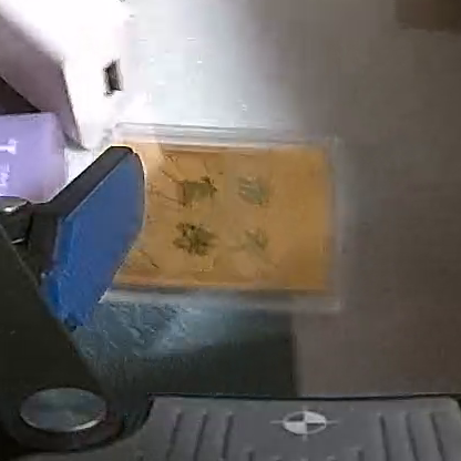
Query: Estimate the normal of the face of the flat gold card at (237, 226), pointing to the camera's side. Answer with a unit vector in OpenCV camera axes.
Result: [0.00, -0.48, -0.88]
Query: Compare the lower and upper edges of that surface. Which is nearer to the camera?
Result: lower
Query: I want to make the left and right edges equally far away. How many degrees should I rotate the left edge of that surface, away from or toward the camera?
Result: 0°
